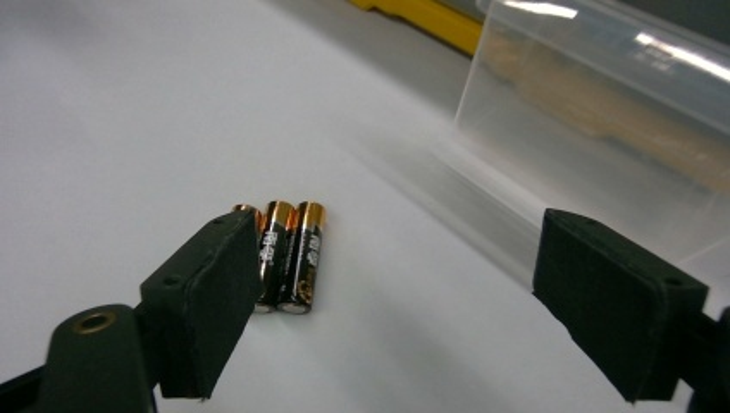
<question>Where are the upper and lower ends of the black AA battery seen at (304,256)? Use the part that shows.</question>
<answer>(314,202) and (294,313)</answer>
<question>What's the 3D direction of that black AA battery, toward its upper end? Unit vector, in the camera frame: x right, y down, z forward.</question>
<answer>(0.07, -0.81, 0.58)</answer>
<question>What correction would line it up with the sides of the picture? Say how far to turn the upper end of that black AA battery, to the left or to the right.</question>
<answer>Turn it to the left by 10 deg</answer>
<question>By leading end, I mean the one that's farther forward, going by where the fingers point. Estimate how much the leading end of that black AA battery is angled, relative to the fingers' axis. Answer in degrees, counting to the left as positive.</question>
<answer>-5</answer>
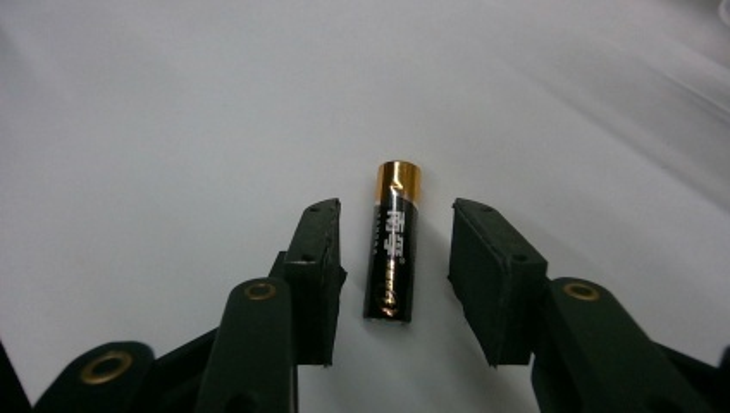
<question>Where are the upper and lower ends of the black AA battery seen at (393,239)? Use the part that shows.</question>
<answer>(400,161) and (386,320)</answer>
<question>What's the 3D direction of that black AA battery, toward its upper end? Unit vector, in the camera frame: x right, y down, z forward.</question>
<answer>(0.11, -0.93, 0.35)</answer>
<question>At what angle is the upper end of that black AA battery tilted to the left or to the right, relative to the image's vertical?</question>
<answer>To the right by 5 deg</answer>
